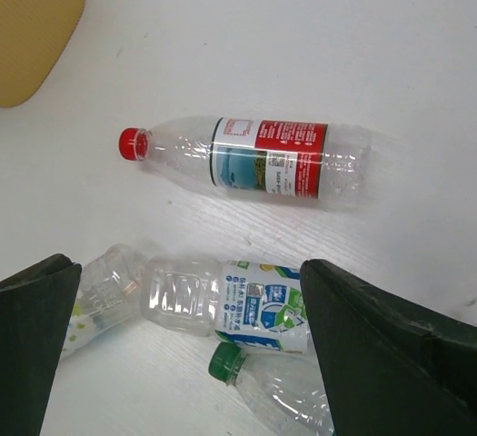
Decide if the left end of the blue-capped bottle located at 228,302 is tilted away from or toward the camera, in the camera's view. Away.
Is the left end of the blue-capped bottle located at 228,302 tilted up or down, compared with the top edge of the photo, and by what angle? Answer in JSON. {"direction": "up", "degrees": 14}
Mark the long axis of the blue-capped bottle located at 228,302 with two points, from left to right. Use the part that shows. 142,281 and 319,324
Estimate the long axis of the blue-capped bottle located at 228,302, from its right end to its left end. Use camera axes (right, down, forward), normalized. x=-0.95, y=-0.15, z=0.27
